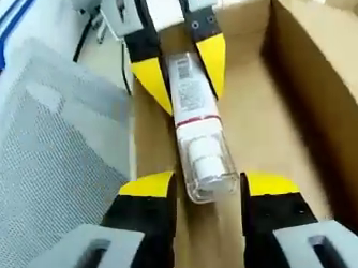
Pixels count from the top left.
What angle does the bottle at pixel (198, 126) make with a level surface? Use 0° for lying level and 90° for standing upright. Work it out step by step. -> Ends: upper (180, 53); lower (218, 199)
Axis, lower to upper (right, down, forward): x=-0.15, y=-0.83, z=0.54
Up: x=-0.38, y=-0.39, z=-0.84
Result: 4°
